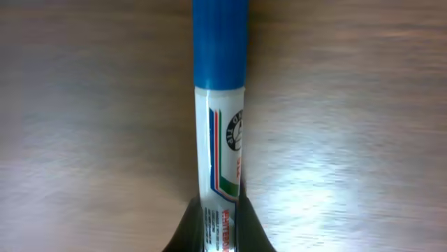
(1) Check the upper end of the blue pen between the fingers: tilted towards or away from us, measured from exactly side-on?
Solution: Towards
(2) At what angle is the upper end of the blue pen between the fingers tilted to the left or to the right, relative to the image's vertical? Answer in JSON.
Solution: {"direction": "right", "degrees": 1}
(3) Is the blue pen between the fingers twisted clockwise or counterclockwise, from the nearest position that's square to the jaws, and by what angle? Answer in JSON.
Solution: {"direction": "none", "degrees": 0}
